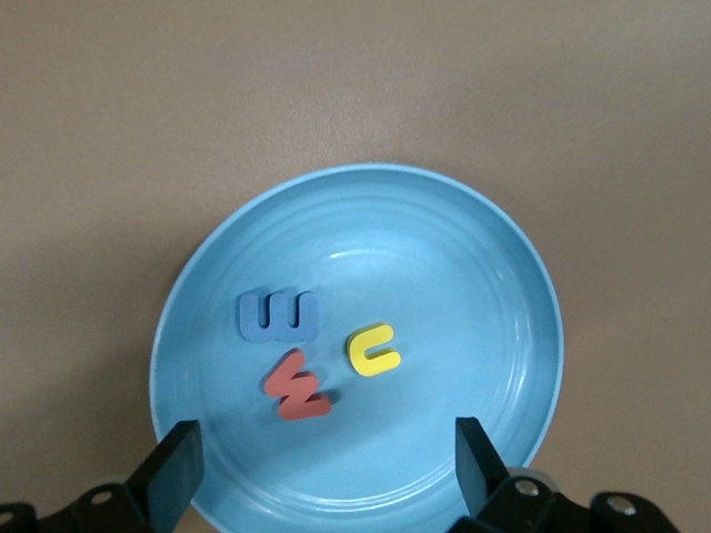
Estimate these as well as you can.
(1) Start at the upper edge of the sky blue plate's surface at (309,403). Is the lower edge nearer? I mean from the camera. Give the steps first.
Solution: Normal (right, down, forward): x=0.21, y=0.13, z=-0.97
Result: no
